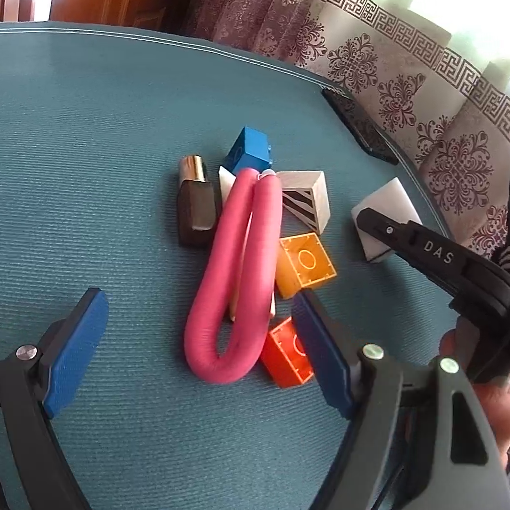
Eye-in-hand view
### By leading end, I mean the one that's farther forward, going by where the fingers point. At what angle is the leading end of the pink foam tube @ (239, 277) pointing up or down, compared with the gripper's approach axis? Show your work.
Ends: upper (258, 170); lower (216, 383)
Axis, lower to upper (right, down, forward): (0.16, -0.94, 0.32)
Fingers: (-0.19, -0.39, 0.90)
Result: 50 deg up

